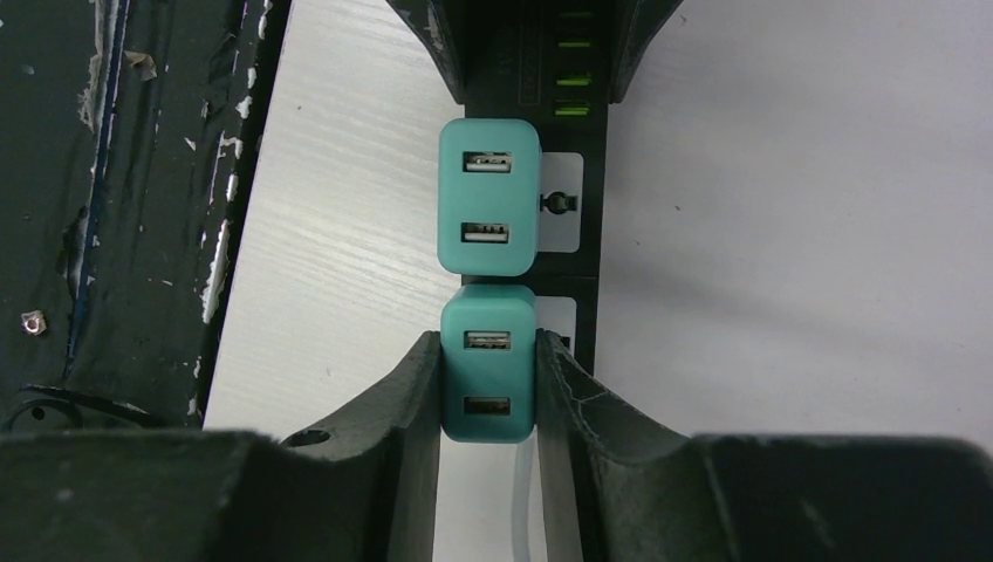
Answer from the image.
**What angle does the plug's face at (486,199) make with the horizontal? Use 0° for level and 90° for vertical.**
3 degrees

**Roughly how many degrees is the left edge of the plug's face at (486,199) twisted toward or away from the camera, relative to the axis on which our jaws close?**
2 degrees away from the camera

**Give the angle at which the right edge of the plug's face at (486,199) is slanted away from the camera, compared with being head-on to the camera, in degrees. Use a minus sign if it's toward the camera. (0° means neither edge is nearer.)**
-3

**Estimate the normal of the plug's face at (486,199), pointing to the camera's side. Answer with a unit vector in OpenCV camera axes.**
[-0.03, 0.13, -0.99]

